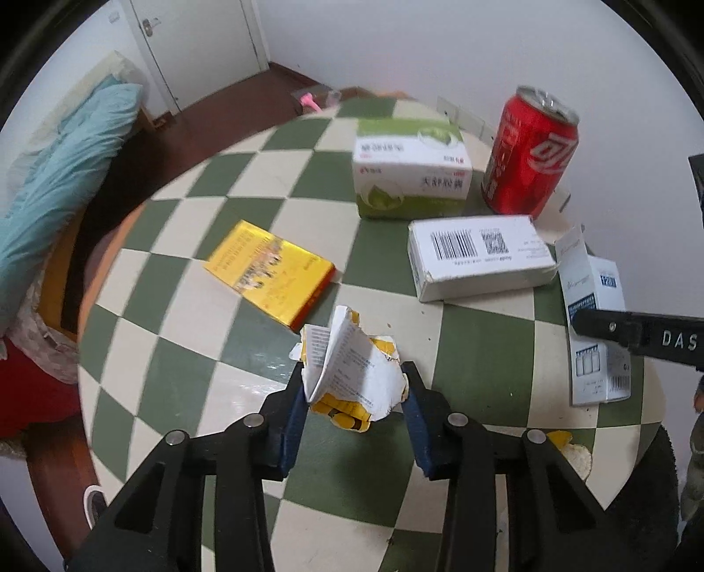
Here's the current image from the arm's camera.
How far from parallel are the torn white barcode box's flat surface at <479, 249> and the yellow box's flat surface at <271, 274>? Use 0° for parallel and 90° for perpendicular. 1 deg
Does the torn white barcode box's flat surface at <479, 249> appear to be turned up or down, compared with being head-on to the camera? Up
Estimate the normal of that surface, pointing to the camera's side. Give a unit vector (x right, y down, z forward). (-0.09, -0.42, -0.90)
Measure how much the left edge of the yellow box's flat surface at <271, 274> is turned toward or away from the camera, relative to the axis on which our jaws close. 6 deg away
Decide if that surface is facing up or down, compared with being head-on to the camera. Up
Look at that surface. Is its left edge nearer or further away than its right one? Further away
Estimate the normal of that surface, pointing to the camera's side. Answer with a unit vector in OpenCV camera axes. (-0.09, -0.44, -0.89)
